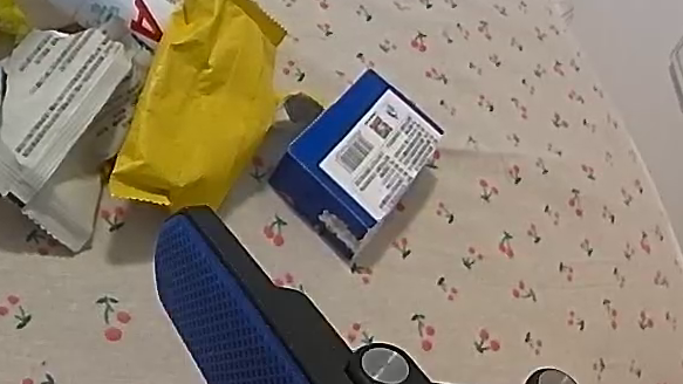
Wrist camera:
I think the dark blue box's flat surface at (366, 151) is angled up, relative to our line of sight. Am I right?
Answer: yes
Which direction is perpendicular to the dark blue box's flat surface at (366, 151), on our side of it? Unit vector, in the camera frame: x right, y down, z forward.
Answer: (0.43, -0.57, -0.70)
